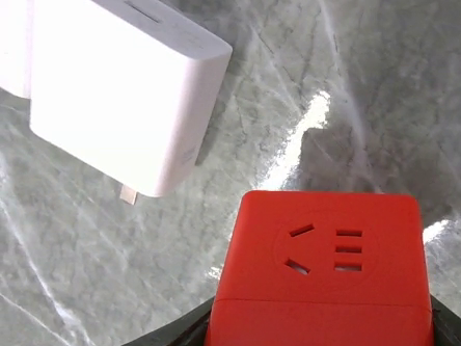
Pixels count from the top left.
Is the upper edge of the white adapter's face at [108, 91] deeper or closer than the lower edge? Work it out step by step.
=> Normal (right, down, forward): [-0.39, 0.41, -0.82]
Result: closer
